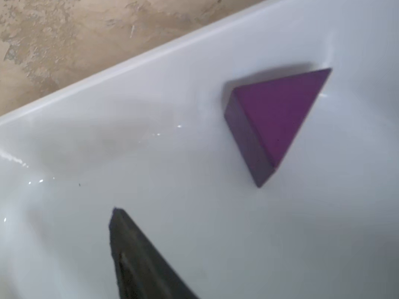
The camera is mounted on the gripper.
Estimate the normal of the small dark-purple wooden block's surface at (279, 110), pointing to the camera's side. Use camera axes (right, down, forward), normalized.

[0.10, -0.25, -0.96]

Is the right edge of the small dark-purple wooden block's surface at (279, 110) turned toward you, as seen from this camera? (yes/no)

no

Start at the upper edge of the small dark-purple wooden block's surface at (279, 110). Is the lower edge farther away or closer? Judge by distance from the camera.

closer

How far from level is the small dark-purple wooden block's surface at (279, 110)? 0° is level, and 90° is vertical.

2 degrees

